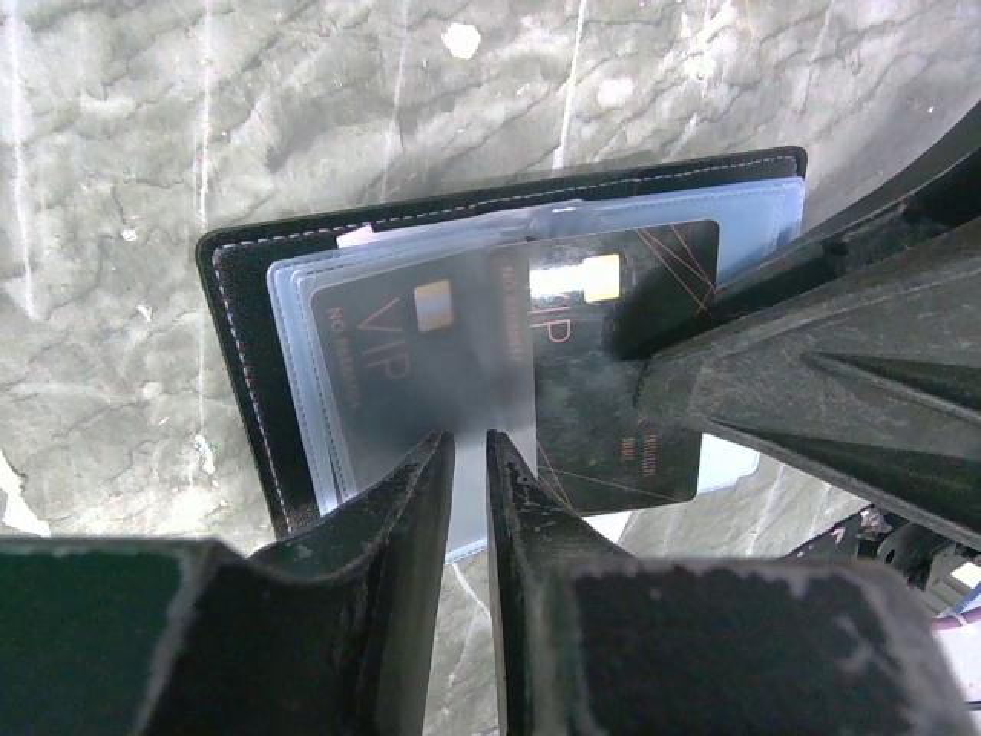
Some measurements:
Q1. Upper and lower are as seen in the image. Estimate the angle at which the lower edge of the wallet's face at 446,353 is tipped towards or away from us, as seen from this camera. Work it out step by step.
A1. Normal (right, down, forward): [0.35, 0.35, -0.87]
Result: away by 20 degrees

